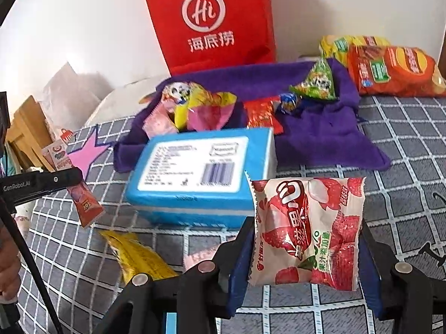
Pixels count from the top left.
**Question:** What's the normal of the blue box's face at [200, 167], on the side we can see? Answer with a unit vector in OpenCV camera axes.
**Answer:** (-0.30, -0.60, -0.74)

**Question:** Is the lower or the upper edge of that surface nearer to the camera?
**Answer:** the lower edge

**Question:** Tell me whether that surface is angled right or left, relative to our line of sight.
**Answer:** left

